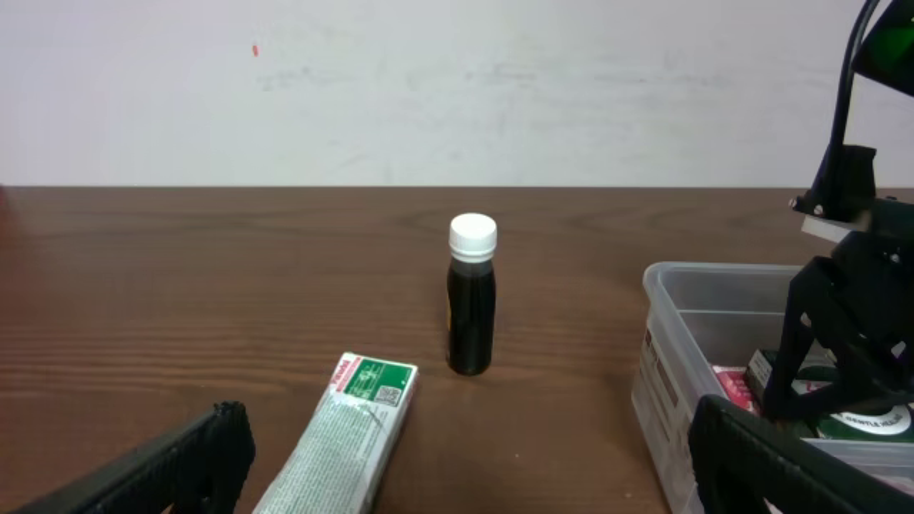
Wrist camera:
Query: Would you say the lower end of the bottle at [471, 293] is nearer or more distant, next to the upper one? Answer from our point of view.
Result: more distant
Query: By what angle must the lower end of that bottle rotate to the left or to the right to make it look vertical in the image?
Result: 0°
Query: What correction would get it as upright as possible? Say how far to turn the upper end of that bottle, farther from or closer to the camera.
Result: turn it 4° closer to the camera
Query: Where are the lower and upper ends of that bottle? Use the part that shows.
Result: [471, 374] and [471, 213]
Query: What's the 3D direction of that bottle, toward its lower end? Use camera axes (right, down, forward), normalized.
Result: (0.01, 0.89, 0.46)
